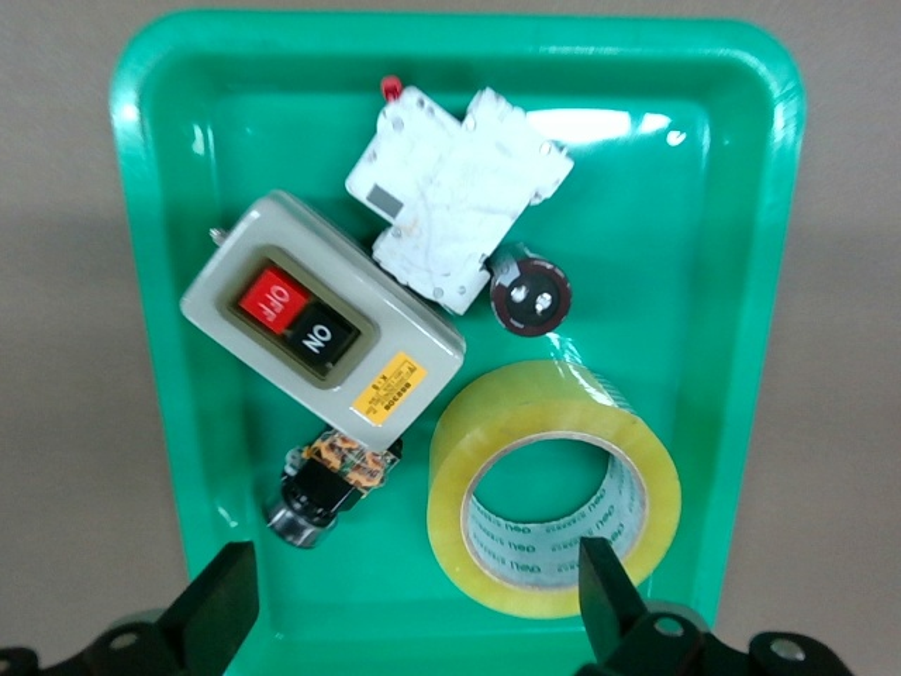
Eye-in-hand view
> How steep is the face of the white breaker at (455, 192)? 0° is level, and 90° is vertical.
1 degree.
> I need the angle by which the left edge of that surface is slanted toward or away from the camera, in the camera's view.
Toward the camera by 2 degrees.
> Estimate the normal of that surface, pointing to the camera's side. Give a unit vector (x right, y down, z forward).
(0.03, 0.29, -0.96)
